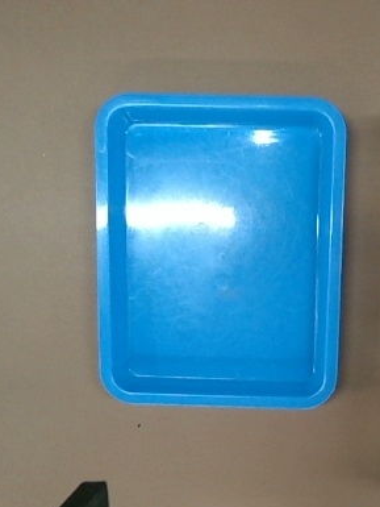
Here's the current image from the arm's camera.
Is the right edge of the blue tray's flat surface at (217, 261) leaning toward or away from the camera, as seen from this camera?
toward
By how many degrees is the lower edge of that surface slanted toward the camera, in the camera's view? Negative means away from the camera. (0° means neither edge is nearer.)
-2
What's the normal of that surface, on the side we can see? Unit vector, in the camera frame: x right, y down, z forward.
[-0.19, 0.02, -0.98]
